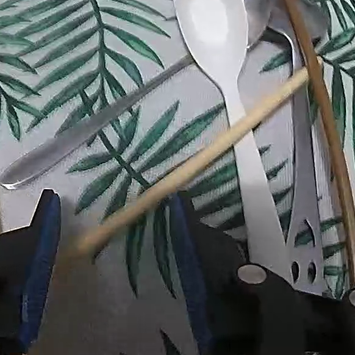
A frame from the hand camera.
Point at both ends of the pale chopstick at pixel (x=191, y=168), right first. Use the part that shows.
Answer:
(x=306, y=72) and (x=69, y=256)
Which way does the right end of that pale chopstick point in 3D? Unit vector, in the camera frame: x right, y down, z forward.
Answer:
(0.76, -0.58, 0.29)
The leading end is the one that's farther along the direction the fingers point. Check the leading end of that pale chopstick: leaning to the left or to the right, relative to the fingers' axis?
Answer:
right
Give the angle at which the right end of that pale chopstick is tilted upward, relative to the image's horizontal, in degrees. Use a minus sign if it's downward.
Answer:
38
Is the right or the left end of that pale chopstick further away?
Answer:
right
